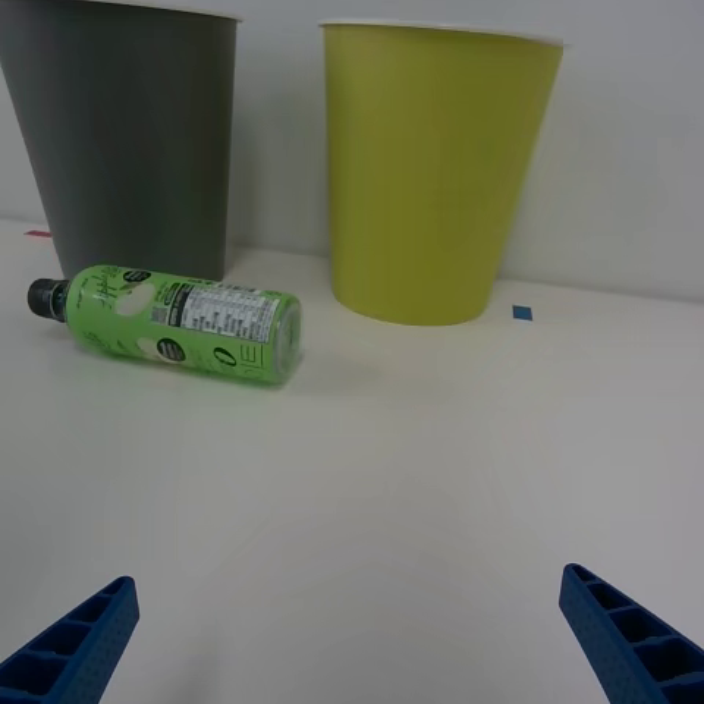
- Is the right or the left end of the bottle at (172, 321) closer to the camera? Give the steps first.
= Ends: right (299, 344); left (28, 295)
Axis, left to right (right, down, forward): x=0.97, y=0.18, z=-0.19
Result: right
